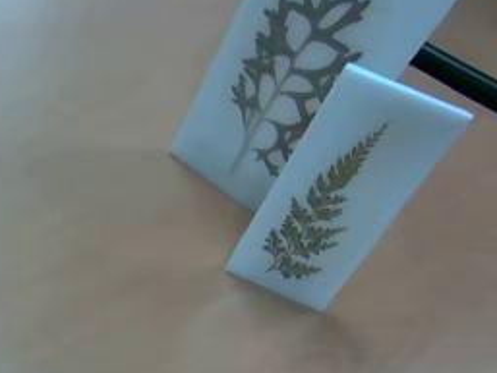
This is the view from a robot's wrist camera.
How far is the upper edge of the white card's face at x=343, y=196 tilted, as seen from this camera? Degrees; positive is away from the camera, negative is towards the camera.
-26
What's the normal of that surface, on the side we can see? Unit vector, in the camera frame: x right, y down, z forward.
[-0.19, 0.43, -0.89]
